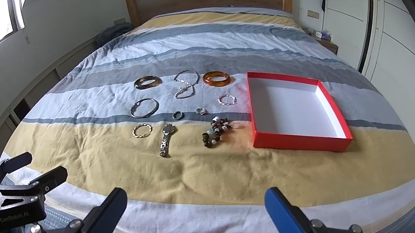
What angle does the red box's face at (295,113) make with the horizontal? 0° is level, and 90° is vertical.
2 degrees
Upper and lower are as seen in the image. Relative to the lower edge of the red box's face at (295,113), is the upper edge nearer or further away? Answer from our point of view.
further away
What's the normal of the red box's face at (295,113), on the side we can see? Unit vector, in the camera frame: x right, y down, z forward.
[-0.09, -0.73, -0.68]
